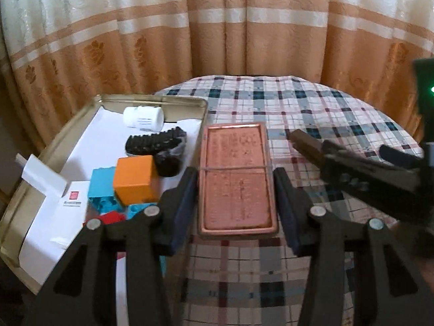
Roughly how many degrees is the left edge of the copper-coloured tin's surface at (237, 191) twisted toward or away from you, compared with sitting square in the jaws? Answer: away by 5 deg
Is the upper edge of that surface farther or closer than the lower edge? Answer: farther
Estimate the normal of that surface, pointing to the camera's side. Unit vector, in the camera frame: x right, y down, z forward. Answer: [-0.15, -0.43, -0.89]
